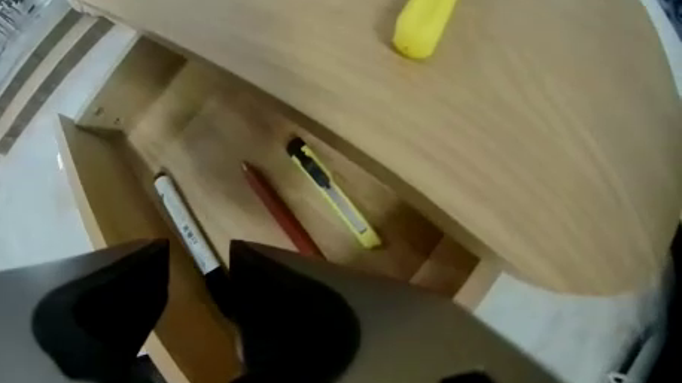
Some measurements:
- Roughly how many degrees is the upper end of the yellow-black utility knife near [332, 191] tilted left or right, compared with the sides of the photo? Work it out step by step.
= Ends: upper [289, 140]; lower [375, 247]
Result: Left by 39°.
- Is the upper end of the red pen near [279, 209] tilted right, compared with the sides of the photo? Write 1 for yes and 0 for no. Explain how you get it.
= Ends: upper [243, 161]; lower [317, 261]
Result: 0
